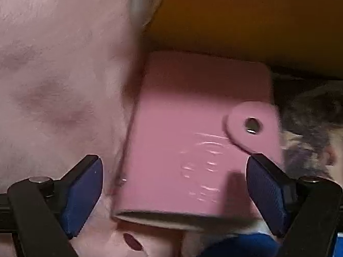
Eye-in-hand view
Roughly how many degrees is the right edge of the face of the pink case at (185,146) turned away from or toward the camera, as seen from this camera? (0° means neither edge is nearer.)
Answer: 4 deg away from the camera
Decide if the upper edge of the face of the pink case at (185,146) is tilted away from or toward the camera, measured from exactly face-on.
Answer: away from the camera
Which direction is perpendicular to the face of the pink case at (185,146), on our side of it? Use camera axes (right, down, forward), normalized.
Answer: x=0.03, y=-0.42, z=-0.91
